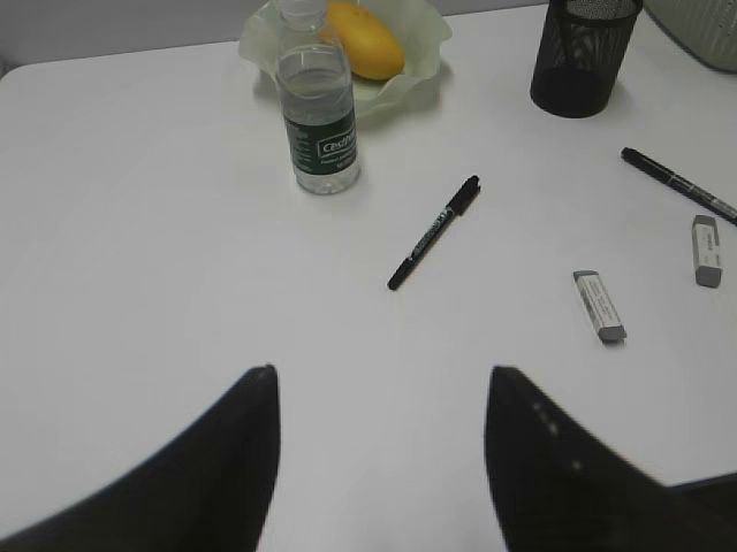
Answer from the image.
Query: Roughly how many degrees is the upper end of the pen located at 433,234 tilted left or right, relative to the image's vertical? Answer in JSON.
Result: {"direction": "right", "degrees": 39}
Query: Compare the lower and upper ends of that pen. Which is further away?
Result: the upper end
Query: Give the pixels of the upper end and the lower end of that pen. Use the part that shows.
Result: 479,178 and 388,288
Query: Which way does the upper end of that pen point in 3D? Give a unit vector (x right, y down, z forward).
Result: x=0.57, y=-0.67, z=0.48
